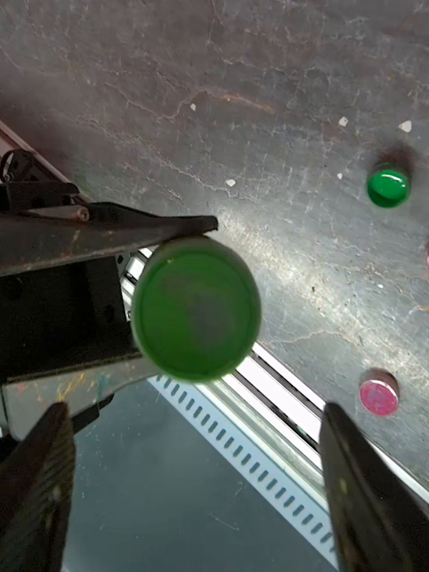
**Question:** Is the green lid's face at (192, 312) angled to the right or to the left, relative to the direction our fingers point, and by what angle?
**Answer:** Left by 1°.

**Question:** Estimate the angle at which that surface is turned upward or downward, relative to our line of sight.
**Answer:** Down by 11°.

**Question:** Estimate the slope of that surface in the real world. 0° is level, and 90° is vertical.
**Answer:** 27°.

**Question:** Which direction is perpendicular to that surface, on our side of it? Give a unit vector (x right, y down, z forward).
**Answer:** [0.02, 0.13, -0.99]

